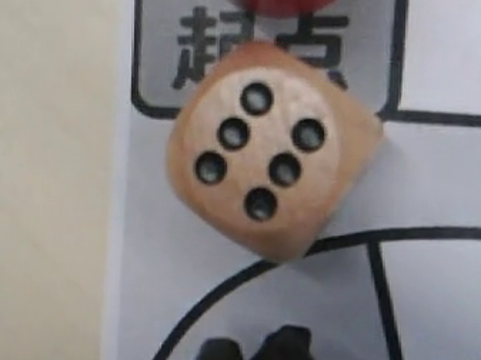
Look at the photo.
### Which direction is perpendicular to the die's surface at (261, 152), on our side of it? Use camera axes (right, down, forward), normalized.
(-0.14, 0.00, -0.99)

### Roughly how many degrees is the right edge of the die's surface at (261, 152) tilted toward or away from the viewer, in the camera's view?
6 deg toward

